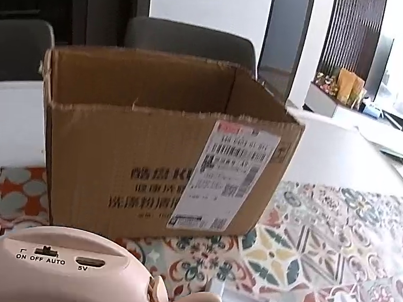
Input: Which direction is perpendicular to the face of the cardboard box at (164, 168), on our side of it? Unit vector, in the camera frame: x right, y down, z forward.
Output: x=0.33, y=0.59, z=-0.73
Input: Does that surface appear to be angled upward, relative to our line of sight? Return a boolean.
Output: False
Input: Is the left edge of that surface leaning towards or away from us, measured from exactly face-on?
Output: Towards us.
